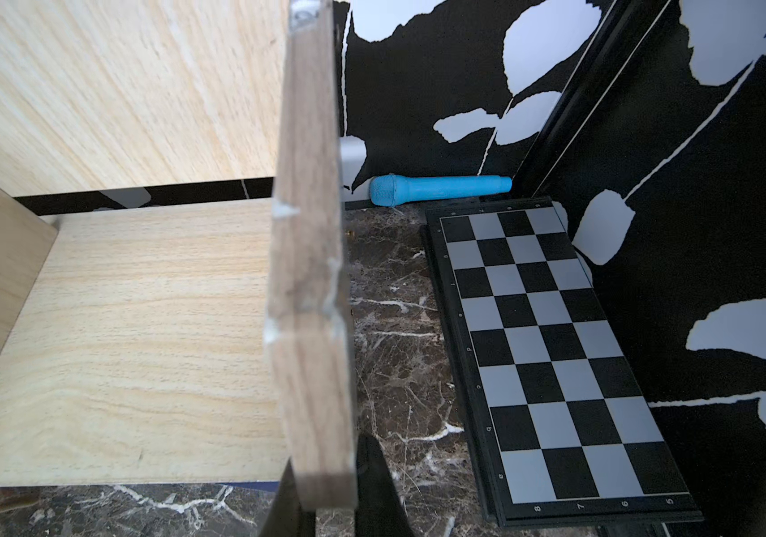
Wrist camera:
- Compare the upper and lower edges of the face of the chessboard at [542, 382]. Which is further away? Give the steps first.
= Normal (right, down, forward): [0.07, -0.48, -0.88]
Result: the upper edge
